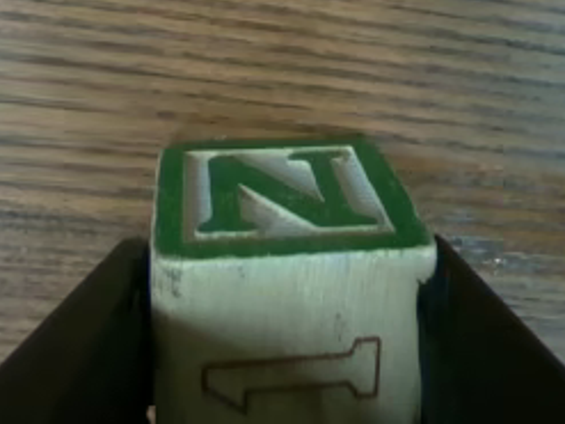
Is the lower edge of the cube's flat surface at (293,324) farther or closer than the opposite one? Farther
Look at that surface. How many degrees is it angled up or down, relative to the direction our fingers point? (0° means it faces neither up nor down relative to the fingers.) 13° up
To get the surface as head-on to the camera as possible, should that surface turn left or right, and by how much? Turn it 10° left
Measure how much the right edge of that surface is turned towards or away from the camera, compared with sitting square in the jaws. 8° away
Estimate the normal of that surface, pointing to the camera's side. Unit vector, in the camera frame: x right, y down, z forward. x=0.13, y=0.47, z=-0.87
